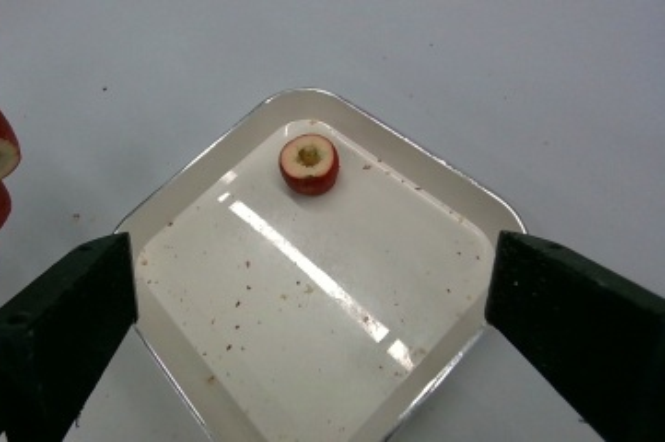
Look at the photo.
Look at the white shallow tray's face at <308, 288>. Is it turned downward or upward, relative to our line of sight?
Up
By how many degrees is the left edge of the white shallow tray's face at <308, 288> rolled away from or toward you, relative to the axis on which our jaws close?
Away by 12 degrees
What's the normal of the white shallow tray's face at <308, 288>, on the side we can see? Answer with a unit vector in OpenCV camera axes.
(-0.07, -0.44, -0.89)
